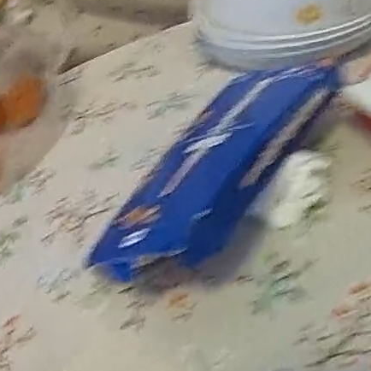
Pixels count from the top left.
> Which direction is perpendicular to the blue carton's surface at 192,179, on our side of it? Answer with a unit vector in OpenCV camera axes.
(-0.48, -0.78, -0.40)
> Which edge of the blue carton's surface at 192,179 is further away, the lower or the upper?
Upper.
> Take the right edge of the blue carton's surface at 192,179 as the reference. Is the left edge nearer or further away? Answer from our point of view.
Further away.
